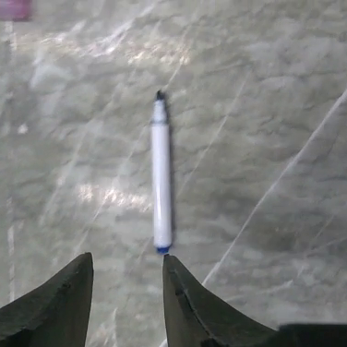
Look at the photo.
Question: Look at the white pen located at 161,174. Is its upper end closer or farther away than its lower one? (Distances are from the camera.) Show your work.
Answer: Ends: upper 159,90; lower 163,253
Axis, lower to upper (right, down, forward): (-0.02, -0.99, -0.16)
Result: Closer

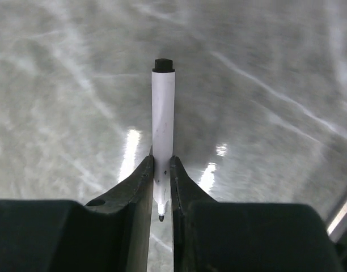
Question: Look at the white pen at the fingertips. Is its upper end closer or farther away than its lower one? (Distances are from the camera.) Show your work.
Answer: Ends: upper 164,59; lower 160,221
Axis, lower to upper (right, down, forward): (0.04, -0.91, -0.41)
Result: Closer

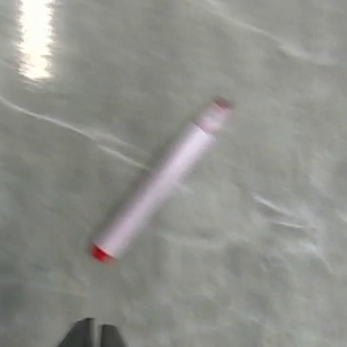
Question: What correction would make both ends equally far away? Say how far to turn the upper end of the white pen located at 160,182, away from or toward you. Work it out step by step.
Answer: Ends: upper 228,101; lower 98,259
Axis, lower to upper (right, down, forward): (0.63, -0.77, 0.10)
Result: Turn it toward me by 5 degrees

